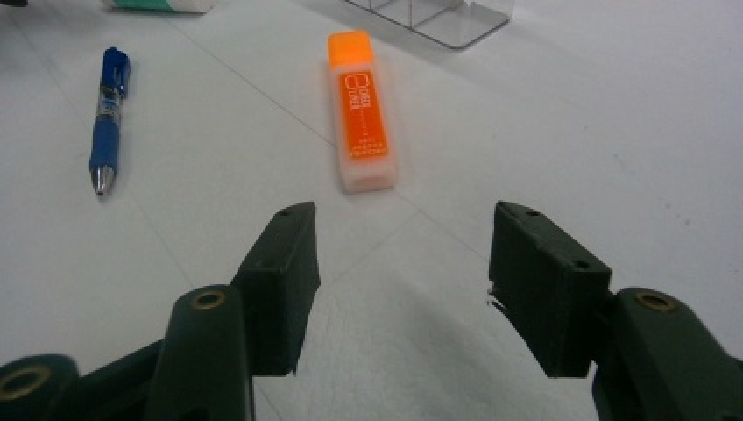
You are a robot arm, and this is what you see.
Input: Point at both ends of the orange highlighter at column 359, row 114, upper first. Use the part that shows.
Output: column 343, row 32 and column 373, row 190
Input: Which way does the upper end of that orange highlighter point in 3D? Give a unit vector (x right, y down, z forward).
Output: (-0.14, -0.81, 0.57)
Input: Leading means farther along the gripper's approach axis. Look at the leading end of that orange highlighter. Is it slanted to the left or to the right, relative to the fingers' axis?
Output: to the left
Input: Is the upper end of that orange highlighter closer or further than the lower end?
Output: further
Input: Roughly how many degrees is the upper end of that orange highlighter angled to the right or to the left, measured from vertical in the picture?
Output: 11° to the left
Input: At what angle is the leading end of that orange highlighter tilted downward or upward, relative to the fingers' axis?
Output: 37° upward
